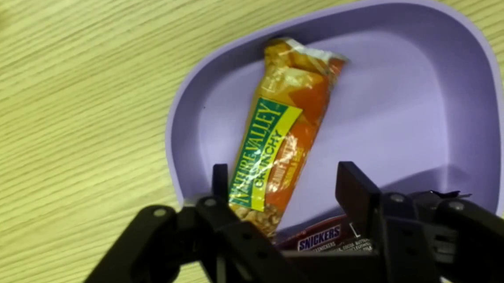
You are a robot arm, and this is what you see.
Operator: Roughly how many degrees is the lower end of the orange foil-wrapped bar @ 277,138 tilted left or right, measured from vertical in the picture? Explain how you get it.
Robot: Ends: lower 251,230; upper 305,42
Result: 16° left
